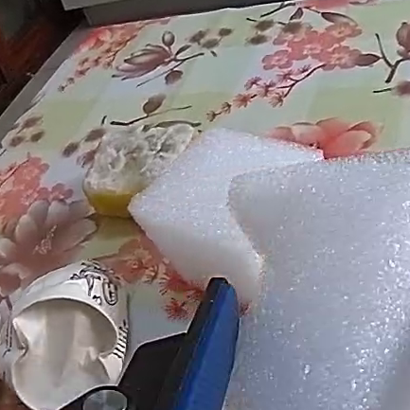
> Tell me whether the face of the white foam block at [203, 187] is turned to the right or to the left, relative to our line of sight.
To the left
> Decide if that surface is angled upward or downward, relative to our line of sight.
Upward
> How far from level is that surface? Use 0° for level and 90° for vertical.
1 degree
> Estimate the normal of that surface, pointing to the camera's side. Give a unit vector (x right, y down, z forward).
[-0.33, -0.66, -0.68]
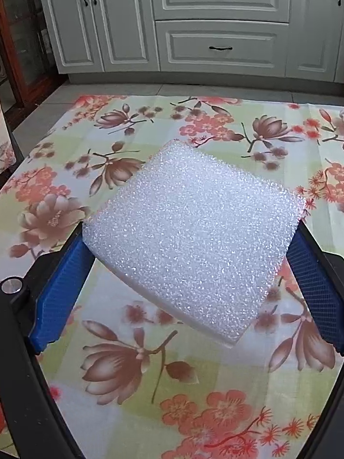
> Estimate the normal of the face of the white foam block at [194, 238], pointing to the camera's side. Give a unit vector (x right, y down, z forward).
[-0.07, -0.44, -0.90]
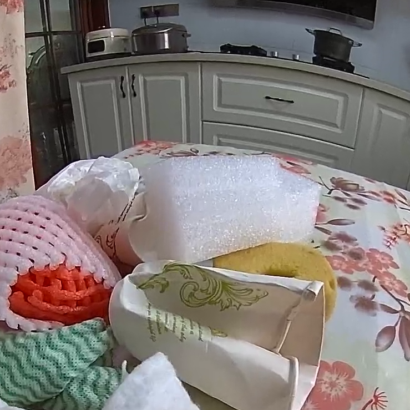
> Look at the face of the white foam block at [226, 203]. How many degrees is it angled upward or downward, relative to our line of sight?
Upward by 7 degrees
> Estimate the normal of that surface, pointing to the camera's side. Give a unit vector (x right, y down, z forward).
[0.63, -0.10, -0.77]
